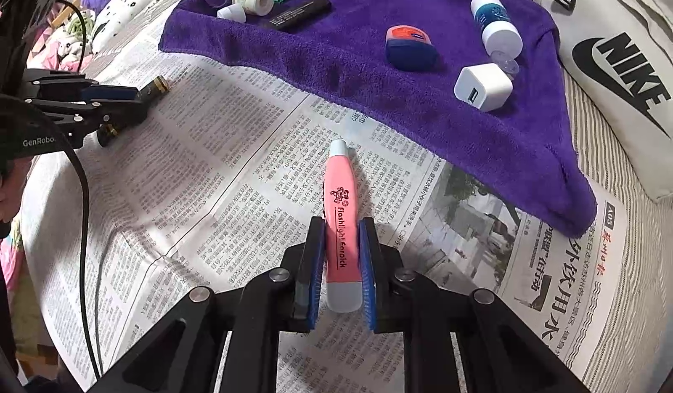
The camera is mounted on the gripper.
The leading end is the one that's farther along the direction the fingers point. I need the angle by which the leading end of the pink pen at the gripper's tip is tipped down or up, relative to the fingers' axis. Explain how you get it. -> Ends: upper 338,139; lower 345,312
Axis, lower to upper (right, down, forward): [-0.03, -0.94, 0.33]
Fingers: [0.02, -0.39, 0.92]
Result: Up by 48 deg
